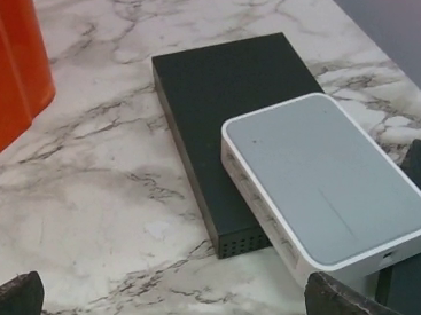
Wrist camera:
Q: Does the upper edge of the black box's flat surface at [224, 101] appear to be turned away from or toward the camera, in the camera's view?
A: away from the camera
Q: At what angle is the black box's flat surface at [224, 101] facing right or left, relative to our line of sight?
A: right by 2 degrees
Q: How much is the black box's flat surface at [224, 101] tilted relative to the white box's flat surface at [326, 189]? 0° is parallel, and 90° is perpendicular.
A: 1 degree
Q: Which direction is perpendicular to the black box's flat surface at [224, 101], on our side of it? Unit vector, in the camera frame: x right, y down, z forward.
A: (0.00, -0.68, -0.74)
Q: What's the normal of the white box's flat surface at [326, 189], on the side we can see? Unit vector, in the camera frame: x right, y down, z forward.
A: (-0.02, -0.68, -0.73)
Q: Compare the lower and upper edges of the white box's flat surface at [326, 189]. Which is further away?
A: the upper edge
